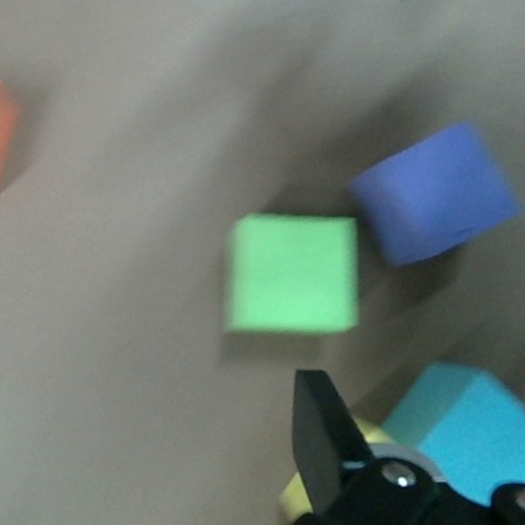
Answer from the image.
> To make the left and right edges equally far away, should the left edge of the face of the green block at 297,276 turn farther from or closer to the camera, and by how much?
turn it farther from the camera by 13°
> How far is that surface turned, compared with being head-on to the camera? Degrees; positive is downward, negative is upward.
-4
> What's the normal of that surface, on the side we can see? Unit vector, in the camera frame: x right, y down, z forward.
x=0.17, y=-0.08, z=-0.98
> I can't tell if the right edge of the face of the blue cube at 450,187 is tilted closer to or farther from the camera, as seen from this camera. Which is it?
farther
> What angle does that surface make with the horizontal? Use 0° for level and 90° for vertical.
1°
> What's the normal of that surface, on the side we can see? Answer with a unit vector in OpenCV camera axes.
x=0.16, y=-0.04, z=-0.99
